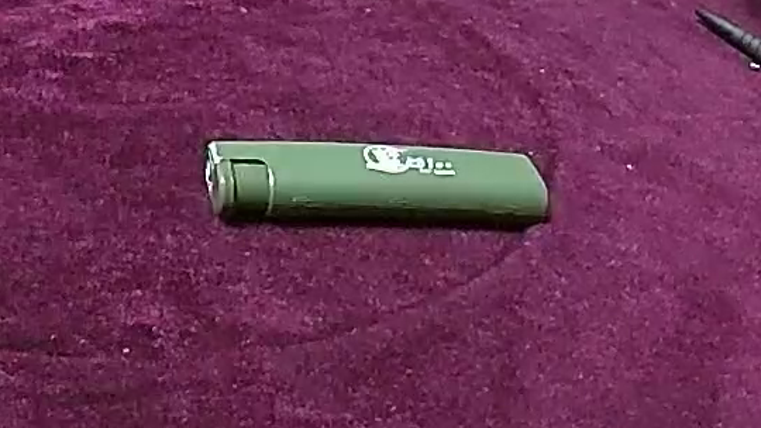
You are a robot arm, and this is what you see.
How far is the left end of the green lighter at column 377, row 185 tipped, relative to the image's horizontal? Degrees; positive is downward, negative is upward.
-2
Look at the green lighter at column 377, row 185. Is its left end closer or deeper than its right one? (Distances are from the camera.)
closer
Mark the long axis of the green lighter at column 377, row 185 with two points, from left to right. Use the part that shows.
column 205, row 183 and column 549, row 196
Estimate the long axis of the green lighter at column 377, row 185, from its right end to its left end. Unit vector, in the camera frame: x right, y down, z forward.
x=-0.95, y=-0.01, z=-0.31
